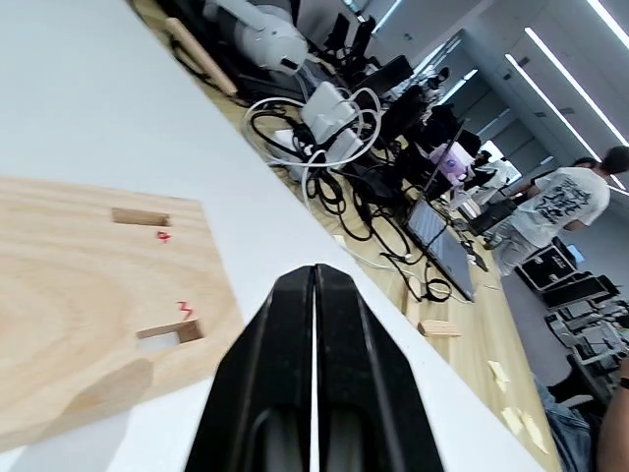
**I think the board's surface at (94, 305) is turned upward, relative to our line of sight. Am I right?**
yes

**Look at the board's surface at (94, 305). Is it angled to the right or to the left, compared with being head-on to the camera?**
right

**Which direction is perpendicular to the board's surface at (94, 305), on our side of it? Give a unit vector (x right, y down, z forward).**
(0.64, -0.59, -0.49)

